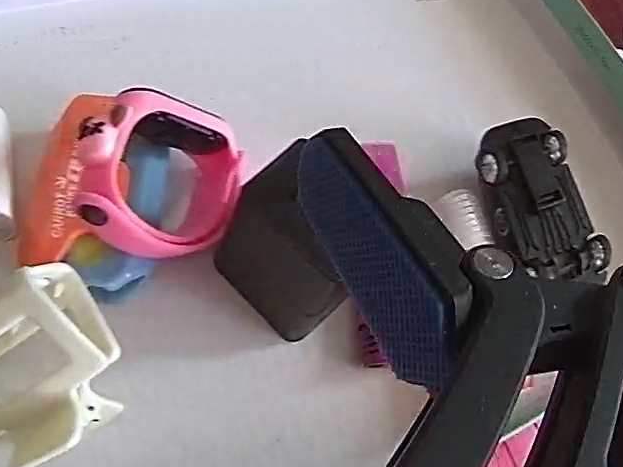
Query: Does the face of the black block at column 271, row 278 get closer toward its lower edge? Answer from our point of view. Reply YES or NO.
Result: NO
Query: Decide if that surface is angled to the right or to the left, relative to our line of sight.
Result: to the left
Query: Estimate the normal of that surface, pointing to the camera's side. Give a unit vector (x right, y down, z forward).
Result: [-0.57, 0.65, -0.51]
